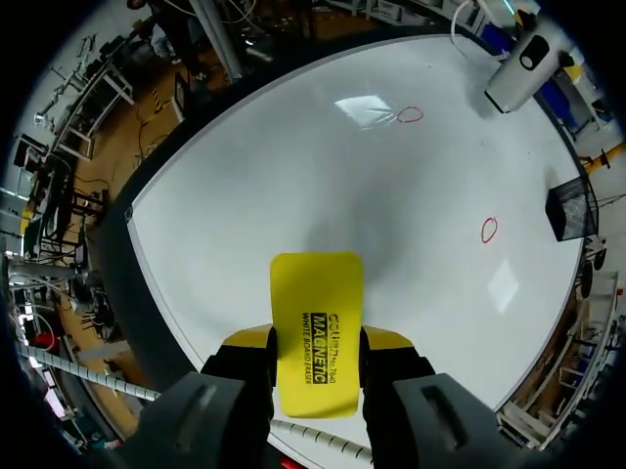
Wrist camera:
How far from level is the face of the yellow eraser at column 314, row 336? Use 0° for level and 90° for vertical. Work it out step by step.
Normal (right, down, forward): x=-0.05, y=-0.14, z=-0.99
Up: x=-0.08, y=-0.15, z=-0.98
Result: 2 degrees
